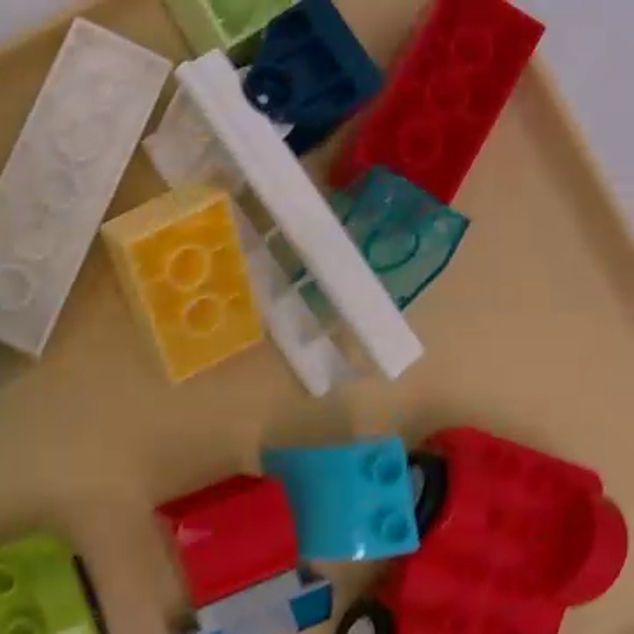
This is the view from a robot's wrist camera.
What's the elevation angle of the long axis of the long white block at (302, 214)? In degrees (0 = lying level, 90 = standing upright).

1 deg.

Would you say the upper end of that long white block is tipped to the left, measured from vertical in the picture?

Yes.

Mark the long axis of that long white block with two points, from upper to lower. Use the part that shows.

(190, 57) and (409, 368)

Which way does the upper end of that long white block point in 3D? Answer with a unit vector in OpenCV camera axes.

(-0.57, -0.82, -0.06)

